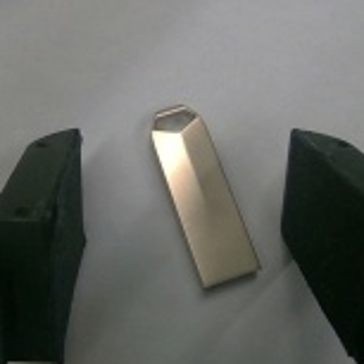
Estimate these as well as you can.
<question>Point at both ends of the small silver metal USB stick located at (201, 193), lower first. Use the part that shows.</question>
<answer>(232, 280) and (170, 108)</answer>
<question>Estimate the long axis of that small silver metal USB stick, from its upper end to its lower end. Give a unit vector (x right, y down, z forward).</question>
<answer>x=0.33, y=0.92, z=-0.22</answer>
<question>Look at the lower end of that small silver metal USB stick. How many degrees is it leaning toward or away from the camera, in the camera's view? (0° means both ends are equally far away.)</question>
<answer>11° toward the camera.</answer>
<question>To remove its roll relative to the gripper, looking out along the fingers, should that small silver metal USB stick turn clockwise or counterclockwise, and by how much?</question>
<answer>Turn it 21° clockwise.</answer>
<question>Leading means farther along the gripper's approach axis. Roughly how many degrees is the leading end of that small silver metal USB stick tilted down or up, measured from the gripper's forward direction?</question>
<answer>56° up.</answer>
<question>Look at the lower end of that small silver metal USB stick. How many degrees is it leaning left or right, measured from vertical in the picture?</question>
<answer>20° right.</answer>
